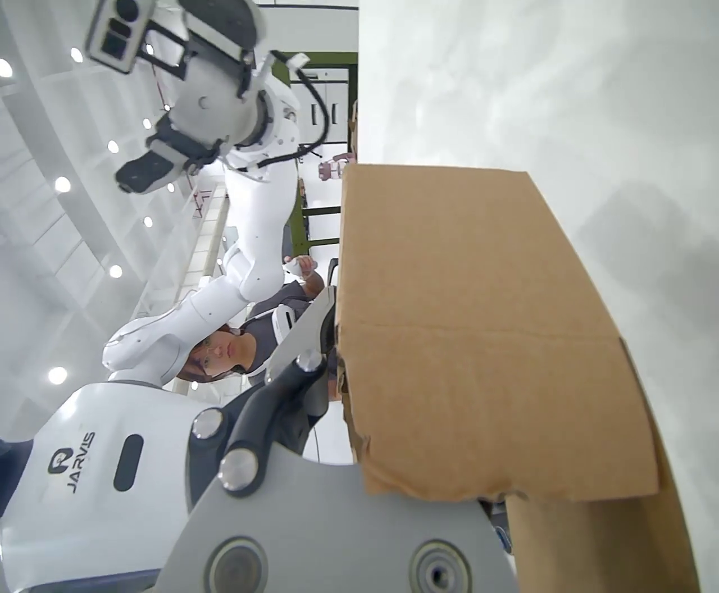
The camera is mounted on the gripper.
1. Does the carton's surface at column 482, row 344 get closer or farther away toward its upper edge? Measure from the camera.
farther away
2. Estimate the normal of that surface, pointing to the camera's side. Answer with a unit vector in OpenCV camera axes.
(0.05, -0.53, -0.85)
